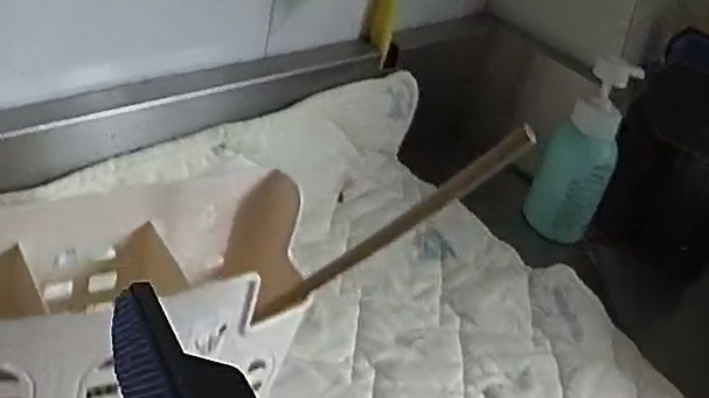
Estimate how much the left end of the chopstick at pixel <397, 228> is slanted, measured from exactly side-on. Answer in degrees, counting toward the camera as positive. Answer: -28
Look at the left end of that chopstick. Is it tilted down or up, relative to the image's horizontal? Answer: Down
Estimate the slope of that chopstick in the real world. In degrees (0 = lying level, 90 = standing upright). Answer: 58°
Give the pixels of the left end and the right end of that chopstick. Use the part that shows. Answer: <255, 317> and <531, 130>
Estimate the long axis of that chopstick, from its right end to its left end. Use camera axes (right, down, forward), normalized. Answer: x=-0.73, y=0.50, z=0.47
